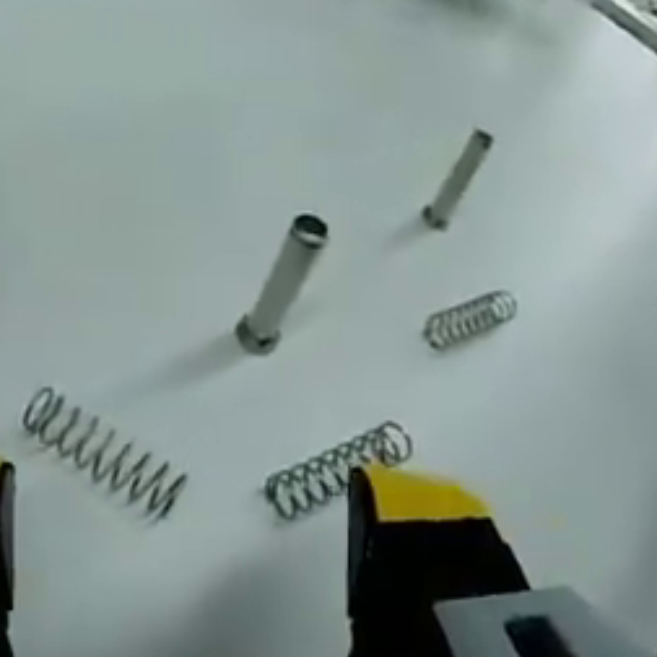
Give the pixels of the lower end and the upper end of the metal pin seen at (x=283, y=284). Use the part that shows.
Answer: (x=248, y=350) and (x=316, y=217)
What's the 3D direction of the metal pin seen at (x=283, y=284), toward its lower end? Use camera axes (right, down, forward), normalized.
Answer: [-0.38, 0.57, 0.73]
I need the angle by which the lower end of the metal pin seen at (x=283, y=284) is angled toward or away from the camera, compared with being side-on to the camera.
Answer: Away by 47°
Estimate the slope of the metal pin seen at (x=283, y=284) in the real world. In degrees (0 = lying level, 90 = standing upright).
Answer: 90°
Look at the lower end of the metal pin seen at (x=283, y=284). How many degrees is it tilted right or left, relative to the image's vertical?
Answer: Left by 27°
